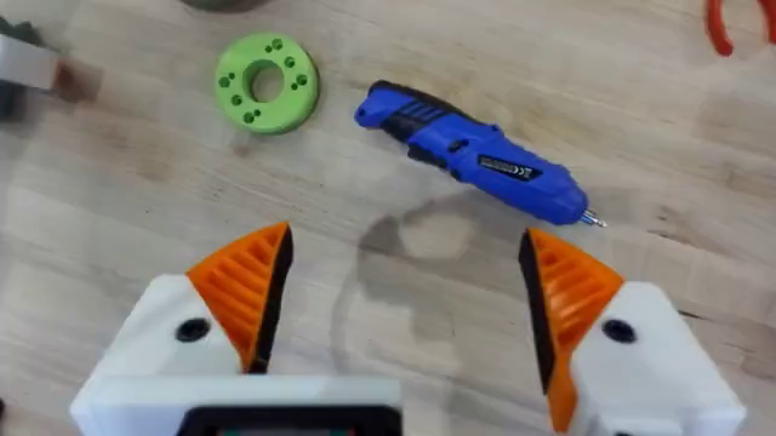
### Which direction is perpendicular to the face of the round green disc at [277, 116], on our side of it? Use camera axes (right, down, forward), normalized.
(-0.07, 0.02, -1.00)

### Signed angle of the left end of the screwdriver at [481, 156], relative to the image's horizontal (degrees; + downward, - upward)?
-29

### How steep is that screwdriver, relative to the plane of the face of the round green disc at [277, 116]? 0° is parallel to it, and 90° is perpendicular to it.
4°

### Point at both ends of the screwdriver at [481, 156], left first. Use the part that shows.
[365, 92] and [605, 225]

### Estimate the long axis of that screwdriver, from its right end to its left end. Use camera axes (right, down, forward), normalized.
(-0.86, -0.50, 0.11)

